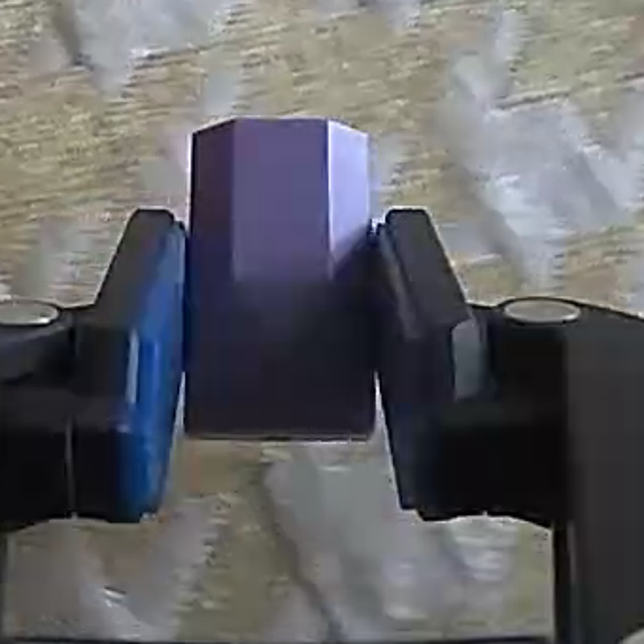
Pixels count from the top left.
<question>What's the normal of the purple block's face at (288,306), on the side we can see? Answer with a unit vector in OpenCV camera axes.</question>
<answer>x=-0.04, y=-0.15, z=-0.99</answer>
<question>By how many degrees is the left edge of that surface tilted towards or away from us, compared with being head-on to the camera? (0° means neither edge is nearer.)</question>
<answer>4 degrees away.</answer>
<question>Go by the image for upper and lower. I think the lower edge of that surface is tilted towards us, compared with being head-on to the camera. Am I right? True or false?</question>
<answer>True.</answer>
